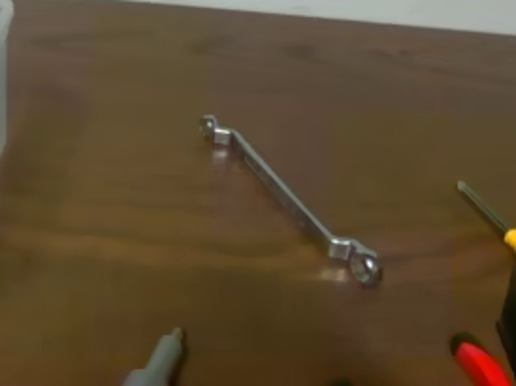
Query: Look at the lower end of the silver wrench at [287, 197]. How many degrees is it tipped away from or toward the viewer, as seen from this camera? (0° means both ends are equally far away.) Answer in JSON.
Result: {"direction": "toward", "degrees": 35}
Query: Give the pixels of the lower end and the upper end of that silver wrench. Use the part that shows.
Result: [375, 286] and [207, 114]
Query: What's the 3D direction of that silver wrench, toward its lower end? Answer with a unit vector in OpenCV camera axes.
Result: x=0.55, y=0.59, z=-0.59
